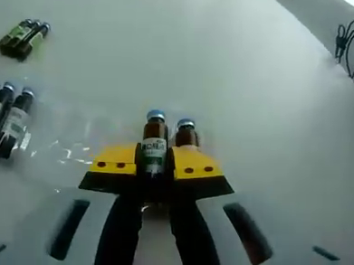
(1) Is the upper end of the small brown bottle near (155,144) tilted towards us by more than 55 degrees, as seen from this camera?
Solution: no
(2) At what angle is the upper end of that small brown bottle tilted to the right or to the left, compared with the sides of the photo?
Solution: right by 4 degrees
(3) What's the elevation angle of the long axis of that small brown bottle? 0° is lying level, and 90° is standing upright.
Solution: 10 degrees
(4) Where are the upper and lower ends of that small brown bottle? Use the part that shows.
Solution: (157,109) and (153,177)
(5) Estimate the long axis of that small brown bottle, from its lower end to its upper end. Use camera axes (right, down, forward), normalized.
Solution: x=-0.04, y=-0.77, z=0.64
